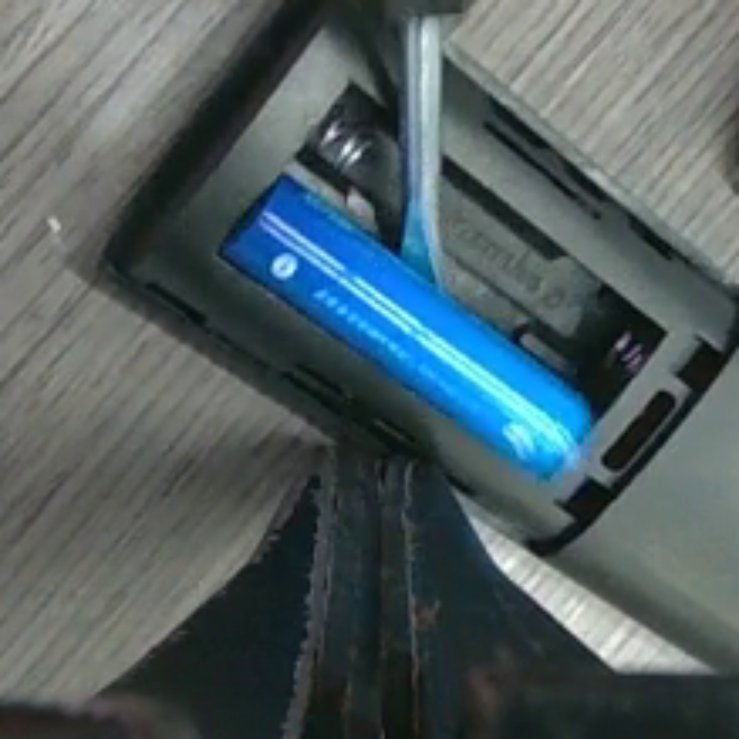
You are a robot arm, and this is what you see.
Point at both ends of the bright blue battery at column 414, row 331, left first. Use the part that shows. column 250, row 212 and column 578, row 450
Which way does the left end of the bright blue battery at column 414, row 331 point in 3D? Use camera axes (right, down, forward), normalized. [-0.77, -0.54, -0.33]
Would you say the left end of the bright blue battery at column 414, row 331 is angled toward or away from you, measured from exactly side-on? toward
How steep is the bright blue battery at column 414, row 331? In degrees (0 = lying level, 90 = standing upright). 7°
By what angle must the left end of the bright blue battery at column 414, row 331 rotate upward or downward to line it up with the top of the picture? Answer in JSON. {"turn": "down", "degrees": 36}
